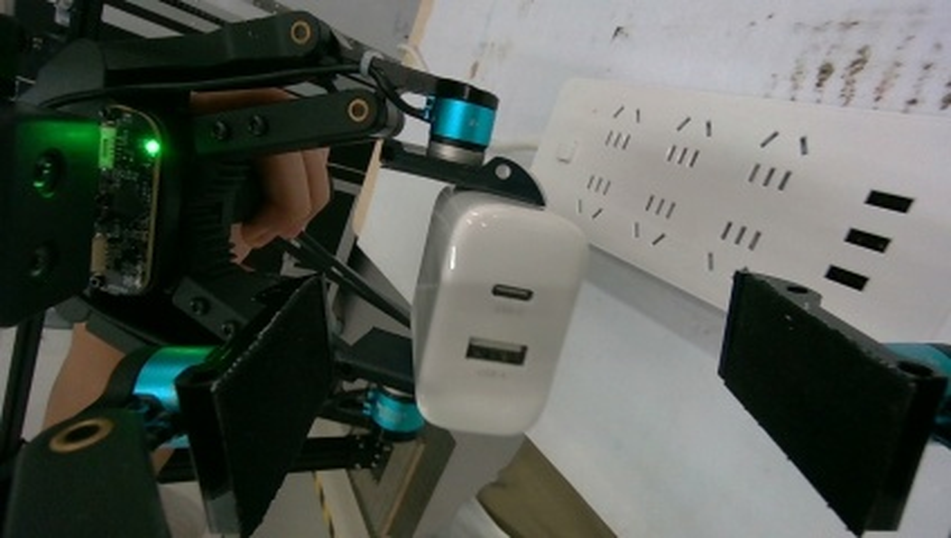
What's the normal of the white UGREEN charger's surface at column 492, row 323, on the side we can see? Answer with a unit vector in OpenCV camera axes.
(0.03, 0.27, -0.96)
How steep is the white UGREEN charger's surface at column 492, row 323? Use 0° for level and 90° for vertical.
61°
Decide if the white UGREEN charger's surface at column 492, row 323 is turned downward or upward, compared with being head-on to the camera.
down
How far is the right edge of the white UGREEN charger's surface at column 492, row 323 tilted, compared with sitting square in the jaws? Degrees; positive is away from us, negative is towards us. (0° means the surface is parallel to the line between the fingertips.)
2
